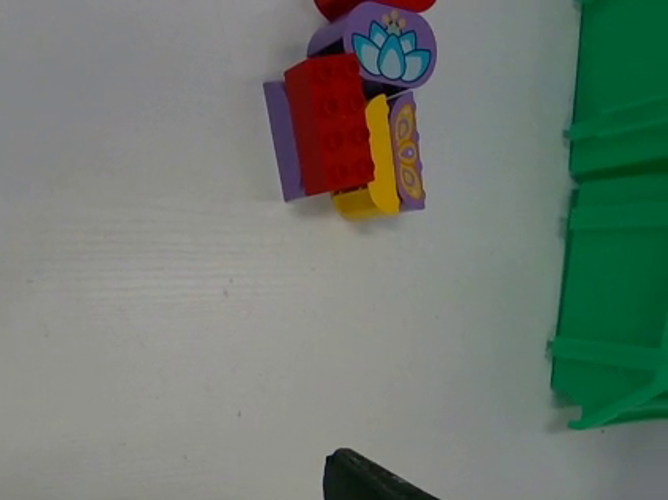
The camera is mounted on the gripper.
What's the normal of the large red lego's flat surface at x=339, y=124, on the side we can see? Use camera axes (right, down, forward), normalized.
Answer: x=0.55, y=-0.04, z=-0.83
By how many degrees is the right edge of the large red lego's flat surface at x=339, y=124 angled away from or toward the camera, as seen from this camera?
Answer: 34° away from the camera
